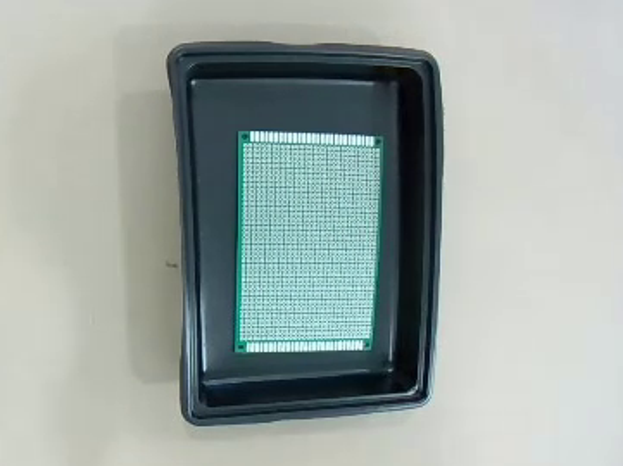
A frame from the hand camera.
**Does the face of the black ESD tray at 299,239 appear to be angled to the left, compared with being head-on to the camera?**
No.

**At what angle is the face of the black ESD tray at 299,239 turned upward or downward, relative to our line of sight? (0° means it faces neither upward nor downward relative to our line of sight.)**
7 degrees down.

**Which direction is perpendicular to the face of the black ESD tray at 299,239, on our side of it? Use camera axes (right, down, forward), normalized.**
(0.27, 0.11, -0.96)

